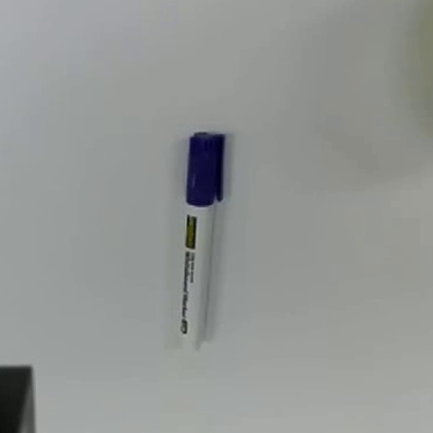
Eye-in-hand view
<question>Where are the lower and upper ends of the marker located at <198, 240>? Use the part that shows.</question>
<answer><189, 346> and <207, 132></answer>
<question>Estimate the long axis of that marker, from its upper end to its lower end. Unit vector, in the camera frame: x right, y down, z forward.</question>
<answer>(-0.08, 0.92, 0.38)</answer>
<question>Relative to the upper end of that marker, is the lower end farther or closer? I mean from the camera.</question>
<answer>farther</answer>
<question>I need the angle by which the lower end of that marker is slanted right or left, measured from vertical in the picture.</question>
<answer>left by 5°</answer>
